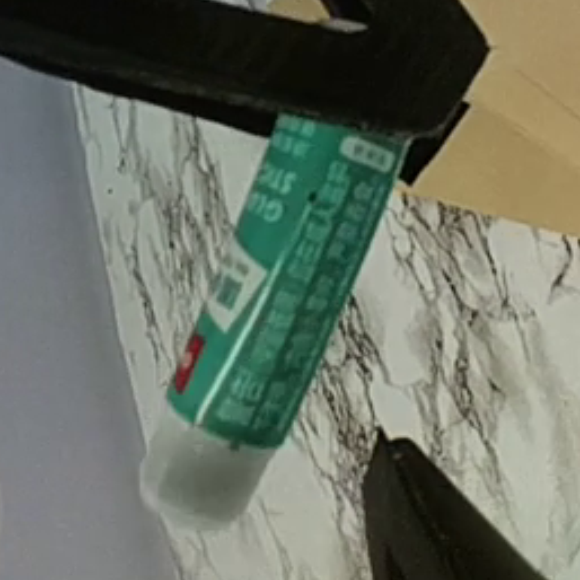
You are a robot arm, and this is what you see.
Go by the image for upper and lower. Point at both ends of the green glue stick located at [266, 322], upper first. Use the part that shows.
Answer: [348, 118] and [174, 523]
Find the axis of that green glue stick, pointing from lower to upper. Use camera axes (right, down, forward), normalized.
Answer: x=0.38, y=-0.91, z=-0.17
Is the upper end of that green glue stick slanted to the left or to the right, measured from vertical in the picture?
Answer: right
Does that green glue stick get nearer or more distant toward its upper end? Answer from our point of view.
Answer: nearer
